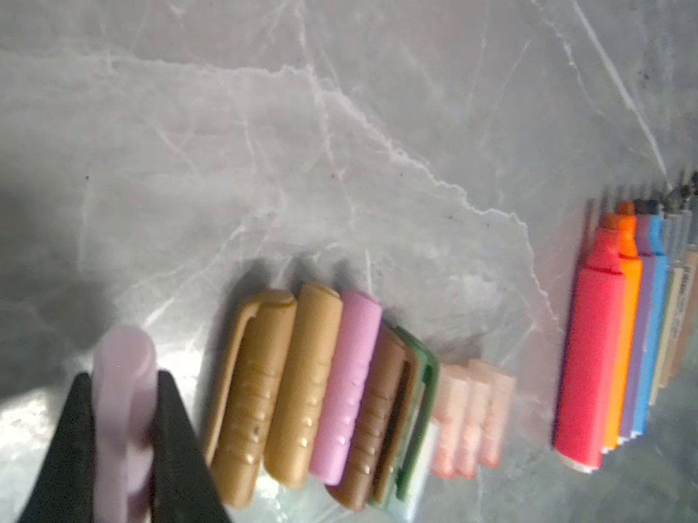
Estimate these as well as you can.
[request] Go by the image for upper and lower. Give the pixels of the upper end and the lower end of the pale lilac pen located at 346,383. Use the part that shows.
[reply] 368,295 and 321,481
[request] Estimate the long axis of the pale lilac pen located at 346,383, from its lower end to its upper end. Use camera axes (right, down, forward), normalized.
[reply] x=0.28, y=-0.96, z=0.00
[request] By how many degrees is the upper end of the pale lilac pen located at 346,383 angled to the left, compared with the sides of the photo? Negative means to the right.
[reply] -14
